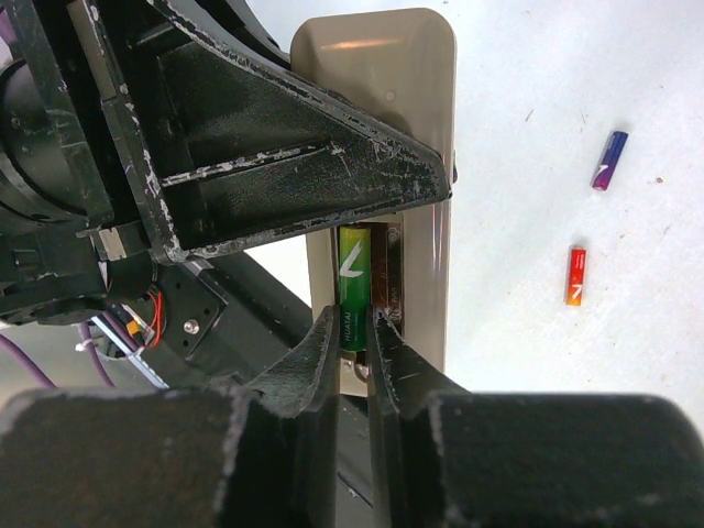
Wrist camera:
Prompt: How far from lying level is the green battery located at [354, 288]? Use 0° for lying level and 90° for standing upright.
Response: 14°

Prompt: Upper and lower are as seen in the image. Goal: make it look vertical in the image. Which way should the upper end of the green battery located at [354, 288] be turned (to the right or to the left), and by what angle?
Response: turn it 1° left

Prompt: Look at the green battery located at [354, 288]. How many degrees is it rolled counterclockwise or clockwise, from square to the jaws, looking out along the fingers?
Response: 2° CW

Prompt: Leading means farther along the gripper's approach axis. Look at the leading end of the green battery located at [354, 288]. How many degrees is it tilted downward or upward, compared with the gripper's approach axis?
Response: 56° up

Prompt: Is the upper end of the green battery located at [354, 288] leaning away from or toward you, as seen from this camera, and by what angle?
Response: 20° toward

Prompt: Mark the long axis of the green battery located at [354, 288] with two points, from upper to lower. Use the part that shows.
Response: [355, 225] and [353, 351]

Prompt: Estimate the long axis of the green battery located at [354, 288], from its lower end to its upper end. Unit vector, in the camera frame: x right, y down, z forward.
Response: [0.01, -0.96, -0.28]

